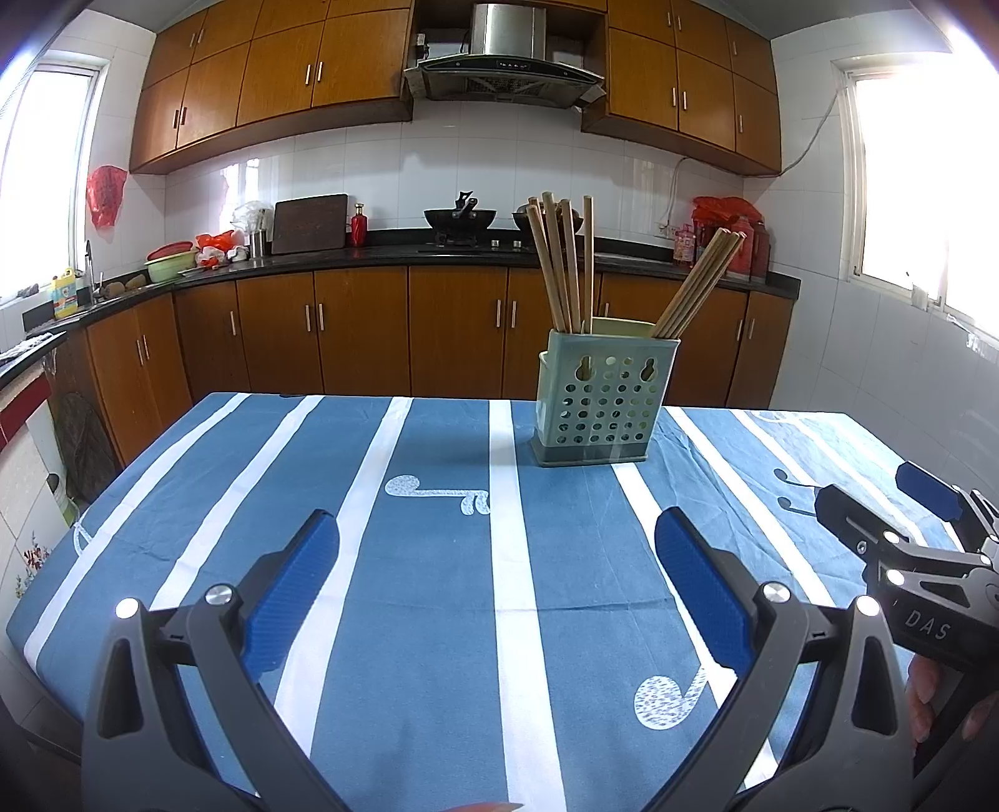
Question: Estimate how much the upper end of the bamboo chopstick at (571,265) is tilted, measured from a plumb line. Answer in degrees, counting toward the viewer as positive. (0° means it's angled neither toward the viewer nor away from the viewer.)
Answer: 29

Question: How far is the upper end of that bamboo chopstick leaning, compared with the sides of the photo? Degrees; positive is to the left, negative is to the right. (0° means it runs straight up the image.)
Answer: 5

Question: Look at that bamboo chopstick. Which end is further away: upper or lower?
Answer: the lower end

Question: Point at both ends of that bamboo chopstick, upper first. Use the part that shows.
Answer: (565,198) and (576,333)

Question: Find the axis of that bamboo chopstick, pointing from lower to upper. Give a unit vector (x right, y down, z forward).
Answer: x=-0.18, y=-0.60, z=-0.78

